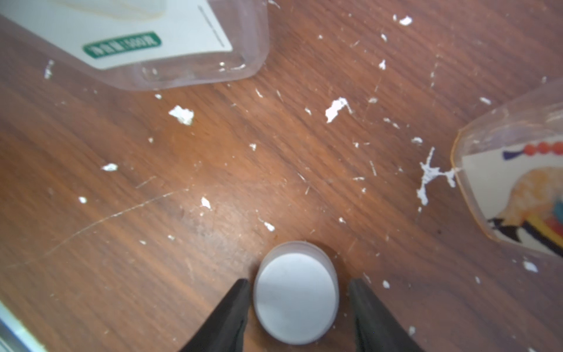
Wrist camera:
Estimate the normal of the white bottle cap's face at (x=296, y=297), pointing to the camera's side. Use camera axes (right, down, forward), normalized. x=-0.09, y=-0.08, z=-0.99
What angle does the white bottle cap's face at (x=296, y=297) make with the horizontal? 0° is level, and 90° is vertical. 1 degree
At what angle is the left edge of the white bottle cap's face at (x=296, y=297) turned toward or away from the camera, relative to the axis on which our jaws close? away by 2 degrees
